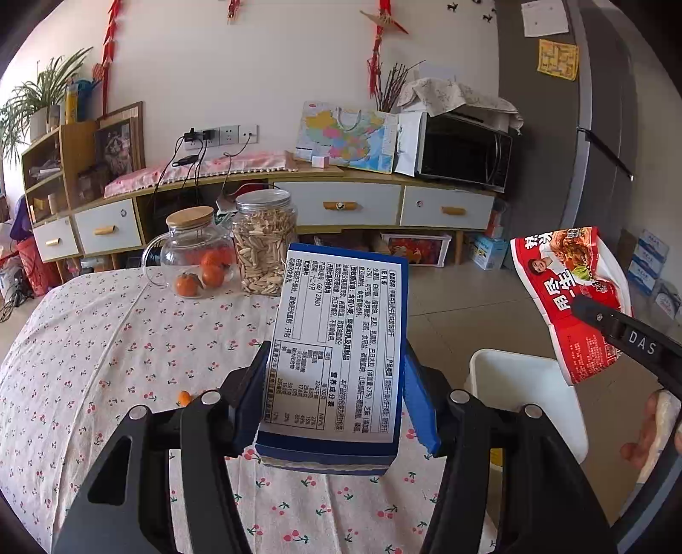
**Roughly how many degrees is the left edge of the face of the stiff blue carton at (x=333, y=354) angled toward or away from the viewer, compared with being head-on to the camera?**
5 degrees toward

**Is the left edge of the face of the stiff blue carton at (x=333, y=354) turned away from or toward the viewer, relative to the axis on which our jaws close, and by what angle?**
5 degrees toward

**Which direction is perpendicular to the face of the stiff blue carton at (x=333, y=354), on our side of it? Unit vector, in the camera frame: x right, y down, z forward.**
x=0.12, y=-0.42, z=-0.90

